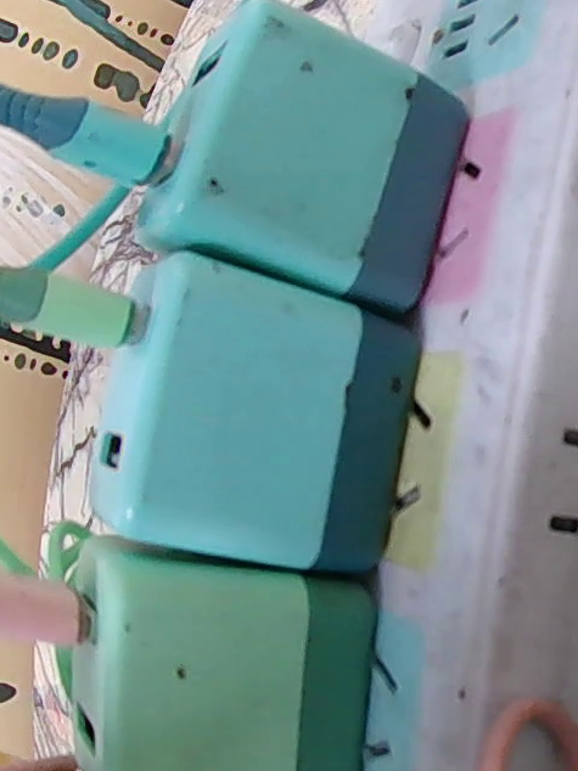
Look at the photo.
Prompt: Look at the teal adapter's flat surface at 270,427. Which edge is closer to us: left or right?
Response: Left

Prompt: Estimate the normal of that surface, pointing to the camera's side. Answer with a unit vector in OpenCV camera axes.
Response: x=0.38, y=0.01, z=-0.92

